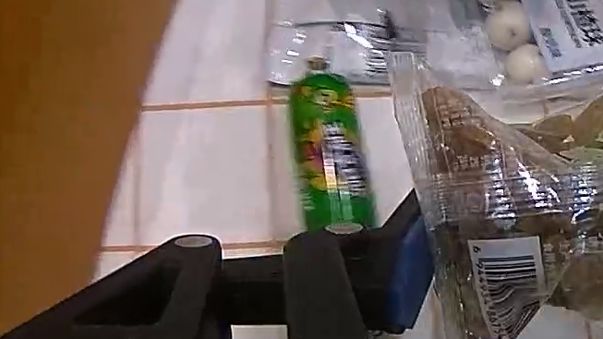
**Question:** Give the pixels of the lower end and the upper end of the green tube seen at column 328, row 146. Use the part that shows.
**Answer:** column 342, row 233 and column 316, row 59

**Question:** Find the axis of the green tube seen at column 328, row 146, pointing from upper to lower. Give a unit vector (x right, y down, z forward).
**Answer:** x=0.12, y=0.94, z=-0.32

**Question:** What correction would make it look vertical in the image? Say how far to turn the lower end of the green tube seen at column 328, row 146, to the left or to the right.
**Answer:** turn it to the left by 8 degrees

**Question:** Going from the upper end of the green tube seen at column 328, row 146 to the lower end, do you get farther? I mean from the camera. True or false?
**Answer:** false

